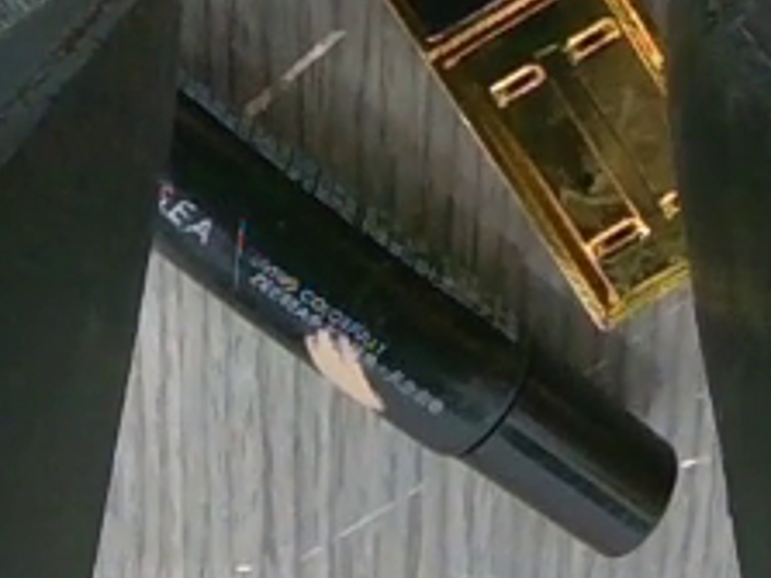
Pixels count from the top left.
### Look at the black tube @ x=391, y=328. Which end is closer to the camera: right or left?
Left

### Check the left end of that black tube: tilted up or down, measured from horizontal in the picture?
Up

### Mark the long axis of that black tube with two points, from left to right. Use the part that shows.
x=145, y=142 and x=655, y=525

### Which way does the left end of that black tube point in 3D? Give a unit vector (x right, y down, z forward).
(-0.75, -0.55, -0.37)

